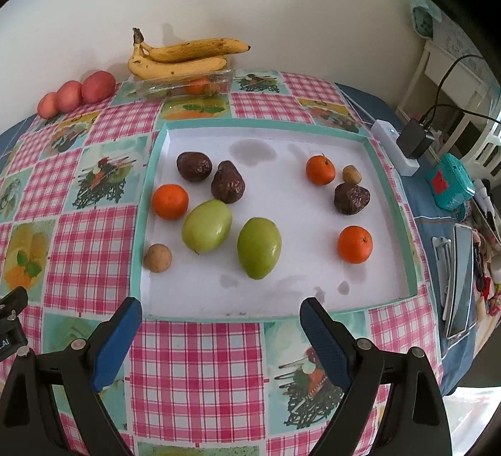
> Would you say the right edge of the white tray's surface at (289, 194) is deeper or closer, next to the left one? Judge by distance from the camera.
deeper
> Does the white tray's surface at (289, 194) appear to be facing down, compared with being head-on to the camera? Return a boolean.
false
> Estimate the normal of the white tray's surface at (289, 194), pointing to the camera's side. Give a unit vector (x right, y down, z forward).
(0.11, -0.41, -0.90)
